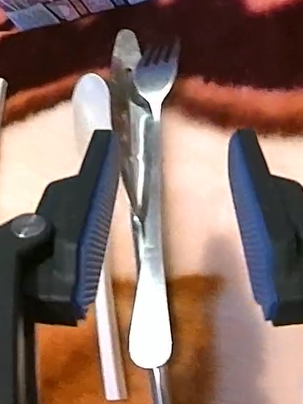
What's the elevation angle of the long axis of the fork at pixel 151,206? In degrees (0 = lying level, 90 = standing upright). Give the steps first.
Ends: lower 150,369; upper 154,40
Axis, upper to lower (right, down, forward): [-0.02, 0.93, -0.37]
Up: [-0.46, -0.34, -0.82]
Result: 1 degree.
